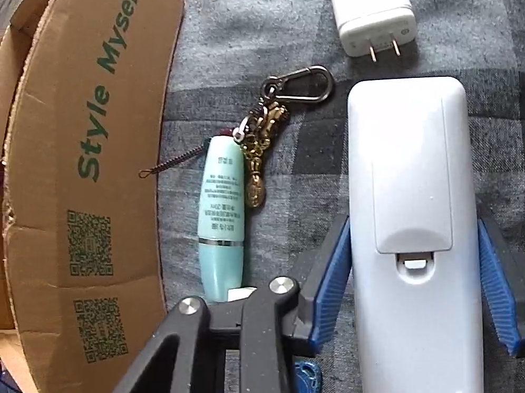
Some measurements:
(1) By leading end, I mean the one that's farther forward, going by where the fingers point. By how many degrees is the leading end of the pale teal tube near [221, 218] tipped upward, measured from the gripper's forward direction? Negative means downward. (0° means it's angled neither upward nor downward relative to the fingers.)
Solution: 60
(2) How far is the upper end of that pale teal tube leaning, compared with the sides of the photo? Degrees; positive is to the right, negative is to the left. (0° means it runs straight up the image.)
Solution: 1
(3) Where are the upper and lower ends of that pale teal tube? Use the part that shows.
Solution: [227, 136] and [223, 301]
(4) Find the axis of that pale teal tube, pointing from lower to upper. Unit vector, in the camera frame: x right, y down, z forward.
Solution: x=0.05, y=-0.99, z=0.09
